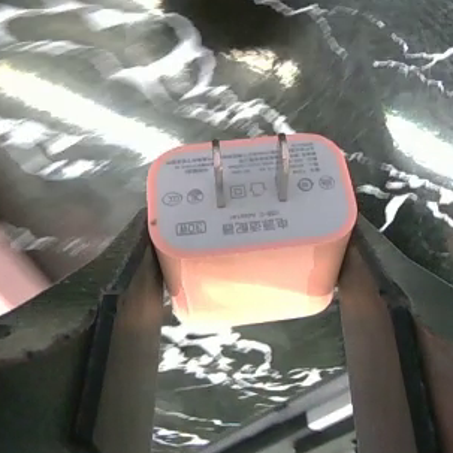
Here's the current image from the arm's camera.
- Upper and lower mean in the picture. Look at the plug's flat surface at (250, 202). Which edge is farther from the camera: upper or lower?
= Upper
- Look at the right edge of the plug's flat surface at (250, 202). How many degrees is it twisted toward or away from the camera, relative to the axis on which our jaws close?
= Away by 1 degree
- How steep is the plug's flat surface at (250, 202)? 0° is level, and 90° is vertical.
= 73 degrees
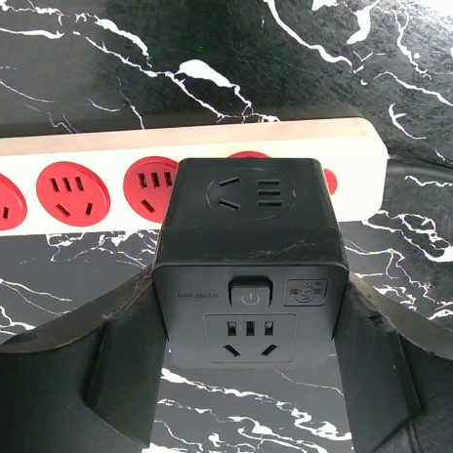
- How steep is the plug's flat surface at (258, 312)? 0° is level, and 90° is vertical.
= 3 degrees
